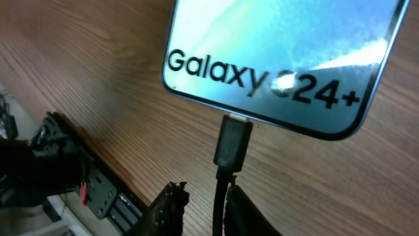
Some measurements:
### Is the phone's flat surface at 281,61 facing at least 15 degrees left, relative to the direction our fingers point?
Yes.

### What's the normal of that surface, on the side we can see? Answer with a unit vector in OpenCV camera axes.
(-0.38, 0.07, -0.92)

